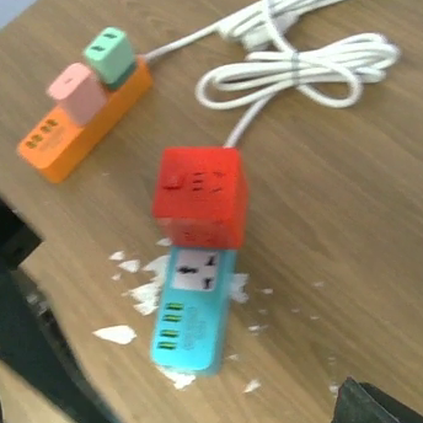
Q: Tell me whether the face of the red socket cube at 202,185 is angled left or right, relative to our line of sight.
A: Left.
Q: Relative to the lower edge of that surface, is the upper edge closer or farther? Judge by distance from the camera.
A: Farther.
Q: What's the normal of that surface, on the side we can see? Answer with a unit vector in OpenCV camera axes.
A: x=-0.16, y=-0.41, z=-0.90
